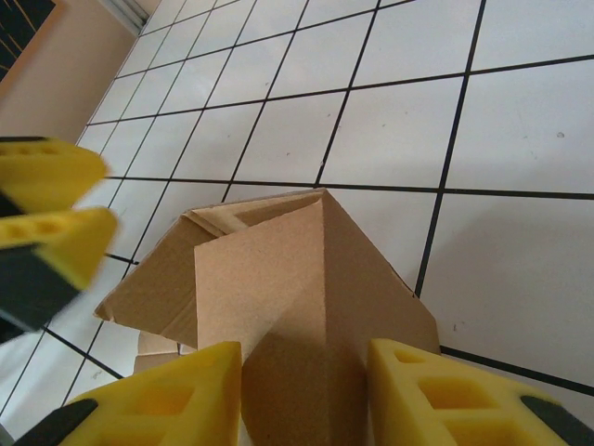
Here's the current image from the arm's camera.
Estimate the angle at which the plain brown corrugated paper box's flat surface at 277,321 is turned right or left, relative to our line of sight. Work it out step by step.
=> Normal (right, down, forward): [-0.57, -0.28, -0.78]
Result: 37 degrees left
